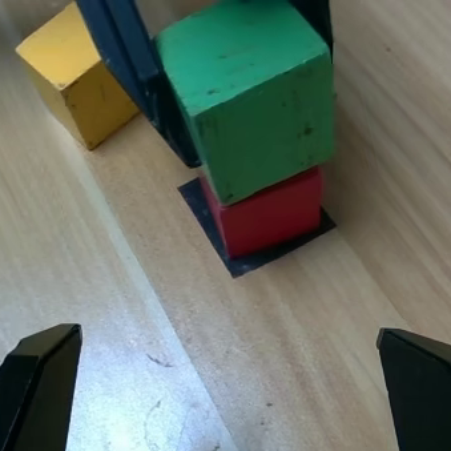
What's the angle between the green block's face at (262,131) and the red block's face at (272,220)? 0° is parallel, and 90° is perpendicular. 6 deg
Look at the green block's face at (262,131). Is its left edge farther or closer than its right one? closer
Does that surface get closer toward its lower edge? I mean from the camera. no
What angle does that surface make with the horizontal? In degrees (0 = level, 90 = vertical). 82 deg
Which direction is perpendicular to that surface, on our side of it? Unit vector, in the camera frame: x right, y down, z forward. x=0.35, y=0.70, z=-0.62
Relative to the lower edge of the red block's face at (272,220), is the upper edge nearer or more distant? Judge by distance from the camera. nearer
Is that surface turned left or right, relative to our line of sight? right
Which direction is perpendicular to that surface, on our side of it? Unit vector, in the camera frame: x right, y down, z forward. x=0.30, y=0.77, z=-0.56
